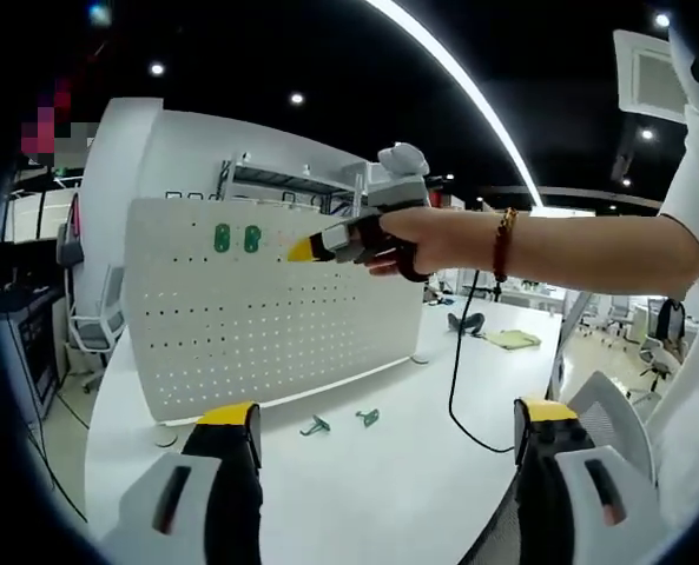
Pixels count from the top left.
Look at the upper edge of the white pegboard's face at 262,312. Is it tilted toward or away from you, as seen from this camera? Toward.
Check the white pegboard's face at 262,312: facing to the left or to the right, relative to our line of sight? Right.
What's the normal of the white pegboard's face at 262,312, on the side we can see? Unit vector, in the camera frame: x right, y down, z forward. x=0.63, y=0.14, z=-0.76
